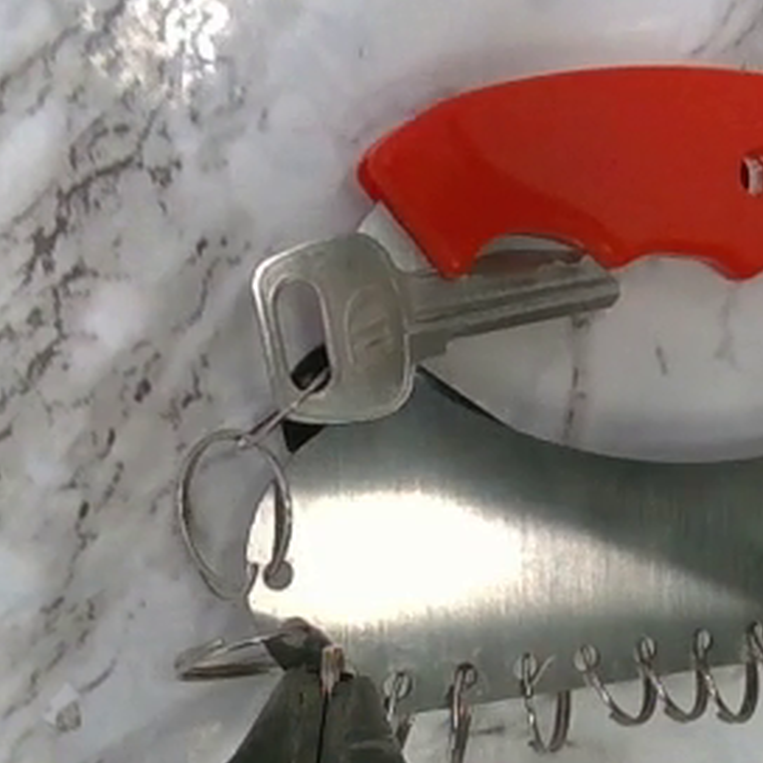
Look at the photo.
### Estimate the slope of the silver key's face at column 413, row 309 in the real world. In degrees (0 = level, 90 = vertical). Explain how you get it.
Normal (right, down, forward): x=0.26, y=-0.03, z=-0.97
Up: x=0.23, y=0.11, z=-0.97
Result: 8°.

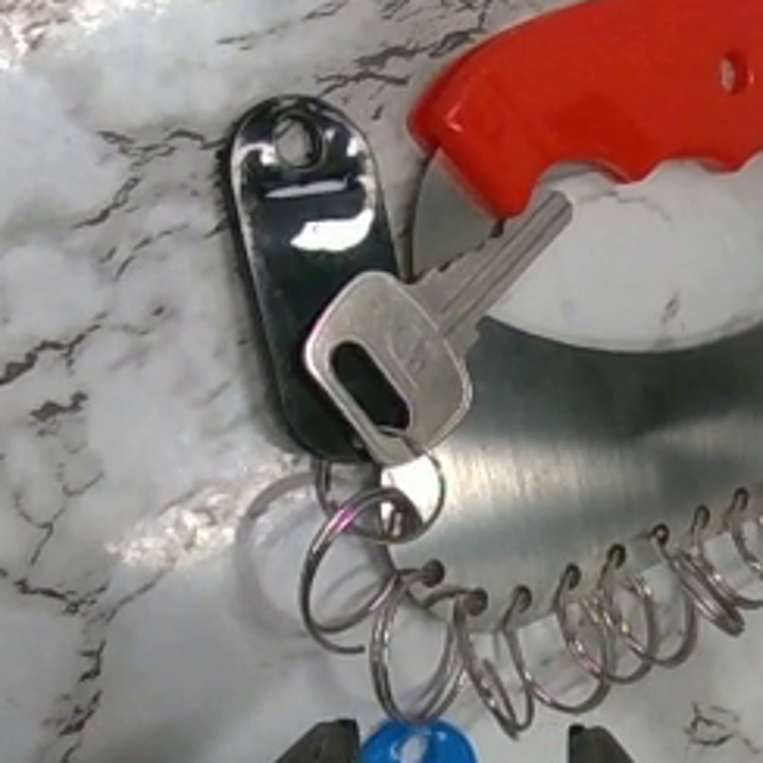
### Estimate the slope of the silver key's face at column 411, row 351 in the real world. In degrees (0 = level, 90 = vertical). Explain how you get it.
Normal (right, down, forward): x=0.56, y=-0.12, z=-0.82
Up: x=0.51, y=0.03, z=-0.86
Result: 10°.

